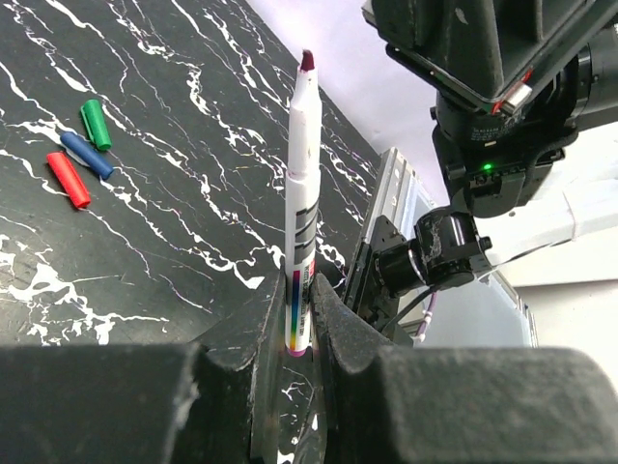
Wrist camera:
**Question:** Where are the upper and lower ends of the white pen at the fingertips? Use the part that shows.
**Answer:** (x=310, y=50) and (x=294, y=356)

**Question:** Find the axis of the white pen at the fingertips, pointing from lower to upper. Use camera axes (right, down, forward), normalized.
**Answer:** (0.06, -0.78, -0.62)

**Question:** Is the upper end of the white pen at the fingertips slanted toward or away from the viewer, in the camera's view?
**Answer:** toward the viewer

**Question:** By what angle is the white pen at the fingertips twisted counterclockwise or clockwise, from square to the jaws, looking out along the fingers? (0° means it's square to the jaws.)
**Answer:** 3° clockwise

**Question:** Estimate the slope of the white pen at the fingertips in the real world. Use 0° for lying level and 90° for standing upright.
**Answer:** 46°

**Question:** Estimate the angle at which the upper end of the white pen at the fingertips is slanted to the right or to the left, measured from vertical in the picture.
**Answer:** 3° to the right

